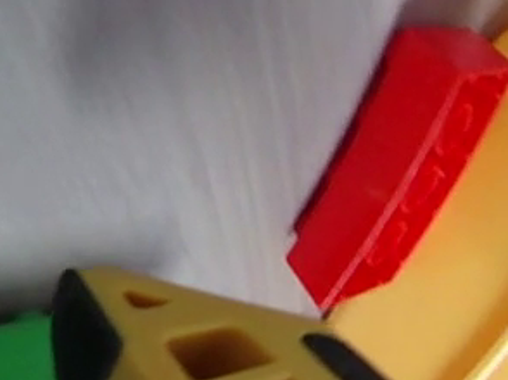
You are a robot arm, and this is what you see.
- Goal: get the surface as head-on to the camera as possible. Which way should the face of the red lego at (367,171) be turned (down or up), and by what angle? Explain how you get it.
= Normal (right, down, forward): (-0.72, 0.03, -0.70)
Result: Turn it 3° up.
